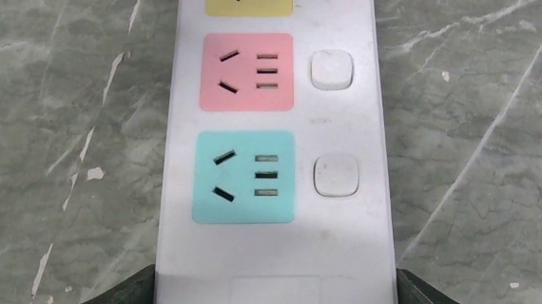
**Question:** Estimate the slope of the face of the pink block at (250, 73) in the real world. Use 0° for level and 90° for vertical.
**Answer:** 6°

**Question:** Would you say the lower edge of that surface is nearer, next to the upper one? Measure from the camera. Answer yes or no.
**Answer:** yes

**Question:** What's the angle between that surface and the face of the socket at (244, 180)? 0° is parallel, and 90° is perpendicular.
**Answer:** 2°

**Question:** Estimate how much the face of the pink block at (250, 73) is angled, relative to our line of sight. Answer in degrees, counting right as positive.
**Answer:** -7

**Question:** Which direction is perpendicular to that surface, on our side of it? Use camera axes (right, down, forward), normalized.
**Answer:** (-0.07, -0.44, -0.90)

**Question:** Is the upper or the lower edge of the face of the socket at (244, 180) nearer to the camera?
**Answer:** lower

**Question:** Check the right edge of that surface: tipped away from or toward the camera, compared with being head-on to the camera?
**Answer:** toward

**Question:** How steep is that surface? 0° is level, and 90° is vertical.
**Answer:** 8°

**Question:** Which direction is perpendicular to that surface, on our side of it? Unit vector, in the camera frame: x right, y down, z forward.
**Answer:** (-0.07, -0.48, -0.88)

